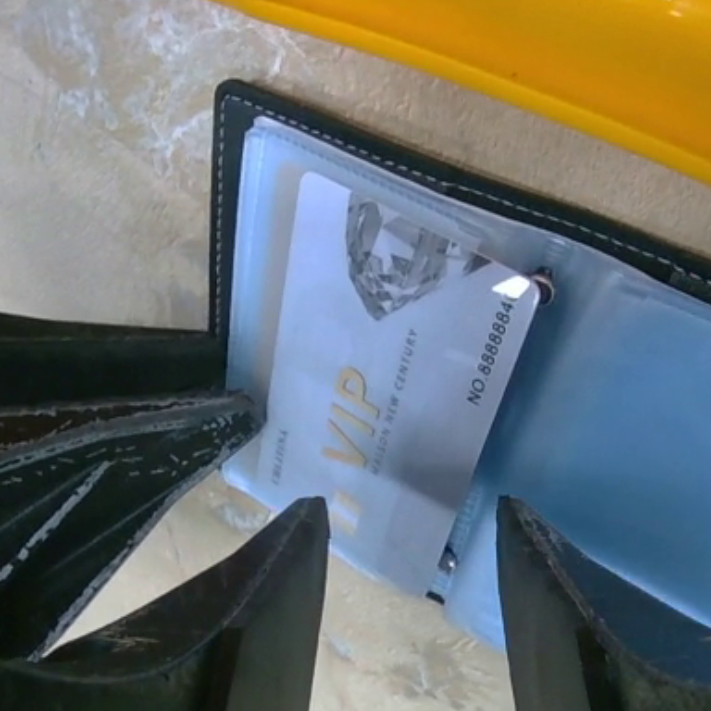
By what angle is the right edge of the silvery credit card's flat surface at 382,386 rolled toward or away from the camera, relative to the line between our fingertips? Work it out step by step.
Normal (right, down, forward): x=-0.58, y=0.34, z=-0.74
Line between the fingertips: x=1.00, y=0.00, z=-0.08
Result: 32 deg toward the camera
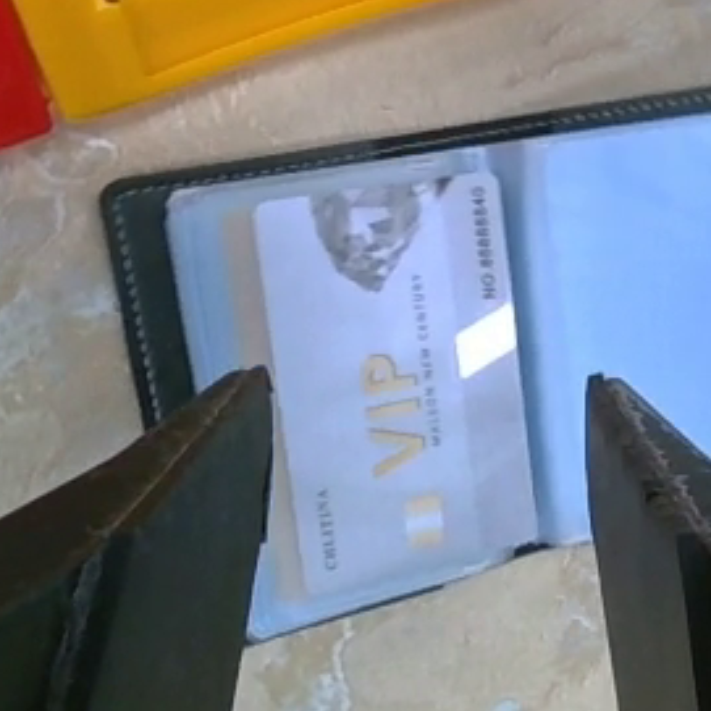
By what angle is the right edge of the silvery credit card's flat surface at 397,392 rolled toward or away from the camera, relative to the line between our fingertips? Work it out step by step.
Normal (right, down, forward): x=0.24, y=0.20, z=-0.95
Line between the fingertips: x=0.99, y=0.01, z=-0.10
Result: 20 deg away from the camera
